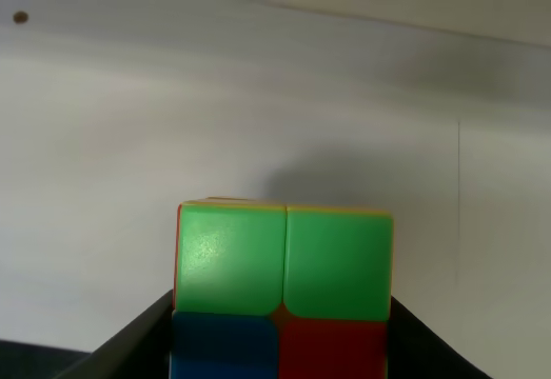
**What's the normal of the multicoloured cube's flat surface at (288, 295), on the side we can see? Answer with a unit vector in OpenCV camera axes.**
x=-0.02, y=-0.06, z=-1.00

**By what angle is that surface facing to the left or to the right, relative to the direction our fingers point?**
0°

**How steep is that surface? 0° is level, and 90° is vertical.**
15°

